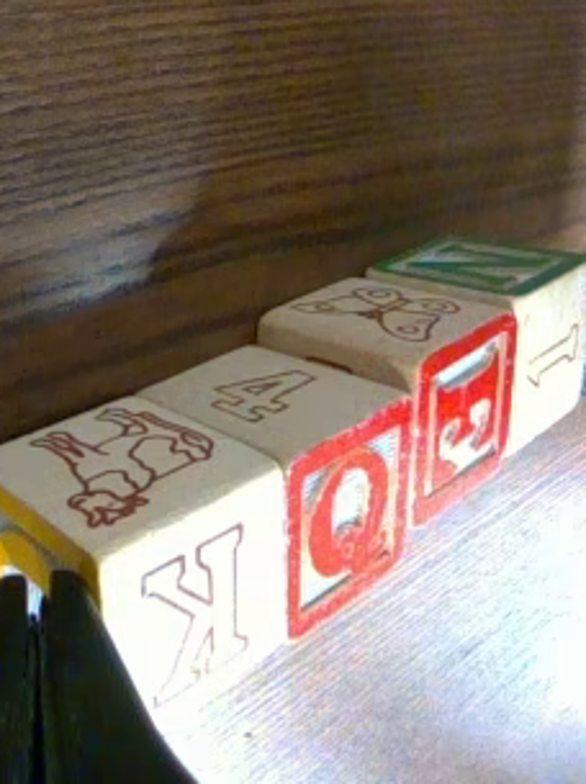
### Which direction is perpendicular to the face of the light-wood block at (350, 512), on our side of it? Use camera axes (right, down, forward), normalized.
[0.78, 0.25, -0.57]

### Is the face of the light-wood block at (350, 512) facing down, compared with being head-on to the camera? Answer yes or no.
Yes.

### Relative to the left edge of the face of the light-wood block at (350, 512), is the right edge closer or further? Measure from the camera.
Further.

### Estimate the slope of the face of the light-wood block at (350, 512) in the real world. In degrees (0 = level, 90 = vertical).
1°.

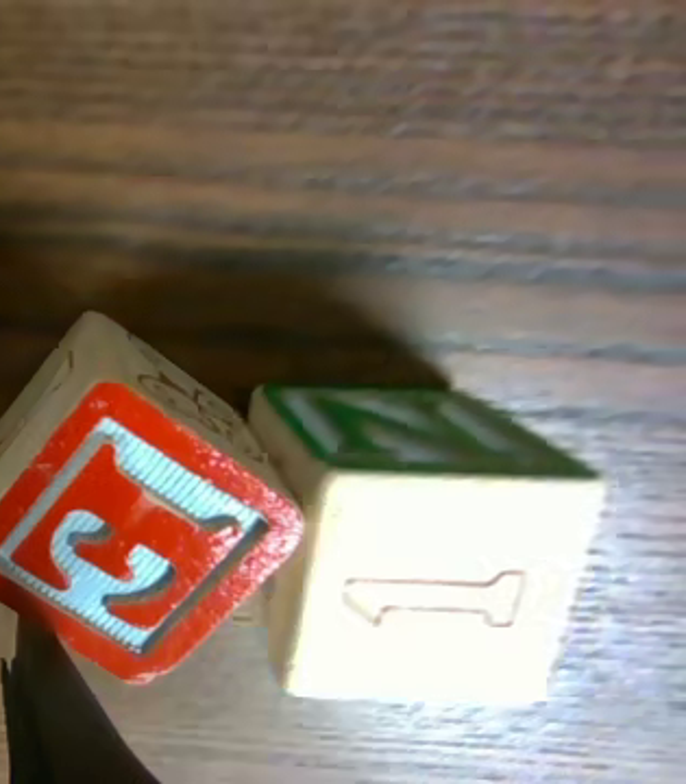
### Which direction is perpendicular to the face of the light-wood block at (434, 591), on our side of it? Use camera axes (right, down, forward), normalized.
[0.35, 0.34, -0.87]

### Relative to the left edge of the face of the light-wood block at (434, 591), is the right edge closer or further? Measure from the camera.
Further.

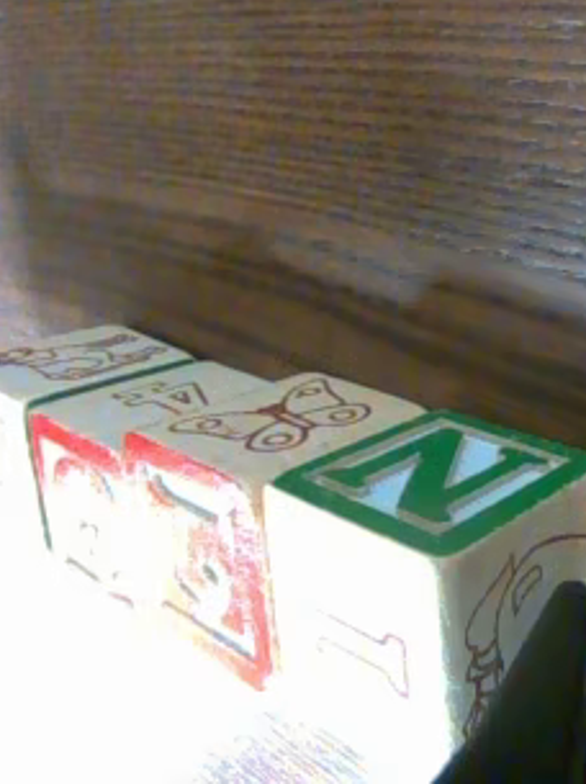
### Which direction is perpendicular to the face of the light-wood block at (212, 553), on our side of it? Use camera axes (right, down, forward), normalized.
[-0.77, 0.26, -0.58]

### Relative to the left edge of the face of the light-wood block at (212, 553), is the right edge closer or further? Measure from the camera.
Closer.

